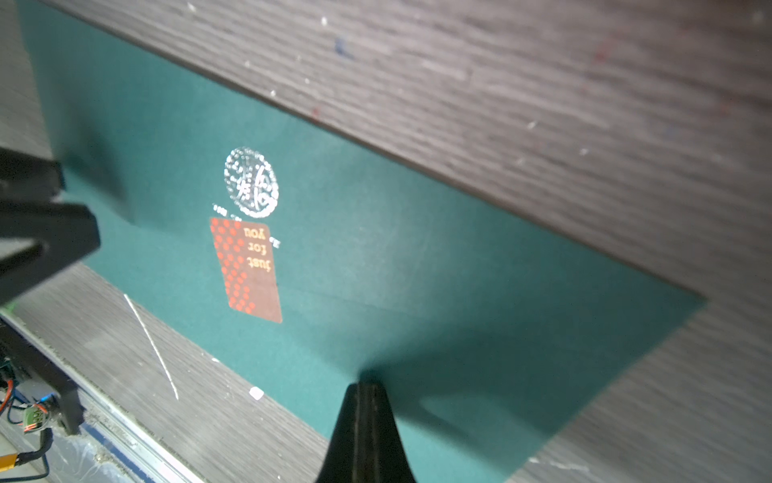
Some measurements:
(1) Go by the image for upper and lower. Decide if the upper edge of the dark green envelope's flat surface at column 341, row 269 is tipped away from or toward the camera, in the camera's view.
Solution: toward
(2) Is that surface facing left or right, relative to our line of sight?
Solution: left
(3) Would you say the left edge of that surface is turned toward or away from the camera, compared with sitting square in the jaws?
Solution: away
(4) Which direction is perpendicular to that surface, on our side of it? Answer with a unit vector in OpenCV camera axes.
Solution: [-0.32, 0.35, -0.88]
